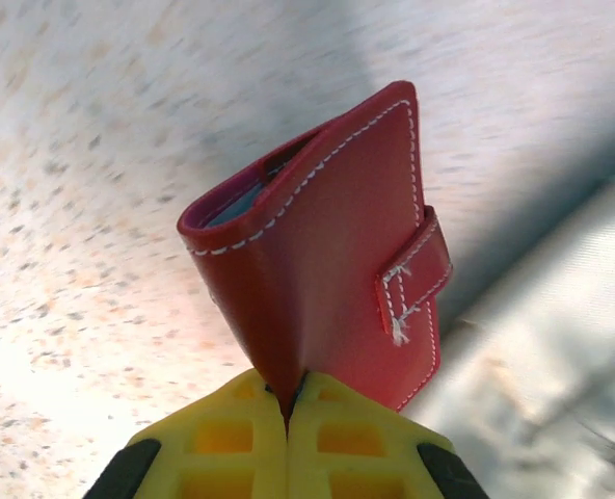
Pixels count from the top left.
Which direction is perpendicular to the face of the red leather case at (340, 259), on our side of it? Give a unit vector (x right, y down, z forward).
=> x=0.77, y=0.17, z=-0.62
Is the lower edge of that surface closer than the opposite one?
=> no
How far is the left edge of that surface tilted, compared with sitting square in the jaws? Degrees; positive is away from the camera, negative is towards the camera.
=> -48
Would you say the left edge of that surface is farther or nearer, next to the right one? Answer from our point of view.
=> nearer
